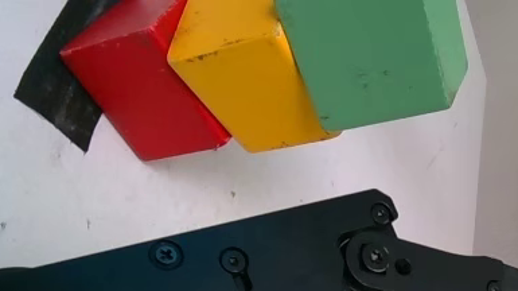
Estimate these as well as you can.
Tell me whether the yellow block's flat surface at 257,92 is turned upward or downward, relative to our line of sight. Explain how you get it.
Normal (right, down, forward): (-0.35, 0.71, -0.62)
Result: down
